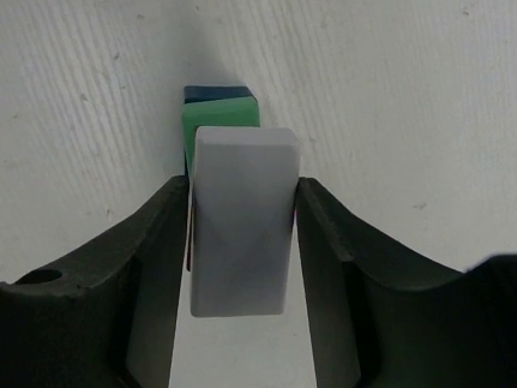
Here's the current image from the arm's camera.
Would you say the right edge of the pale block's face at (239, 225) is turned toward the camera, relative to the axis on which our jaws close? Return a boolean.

false

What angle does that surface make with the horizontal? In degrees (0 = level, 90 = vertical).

2°

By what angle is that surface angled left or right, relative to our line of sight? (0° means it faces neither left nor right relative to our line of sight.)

right by 9°

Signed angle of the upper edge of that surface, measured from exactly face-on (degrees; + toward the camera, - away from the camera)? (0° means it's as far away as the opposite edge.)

25

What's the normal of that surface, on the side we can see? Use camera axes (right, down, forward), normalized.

(0.18, 0.35, -0.92)

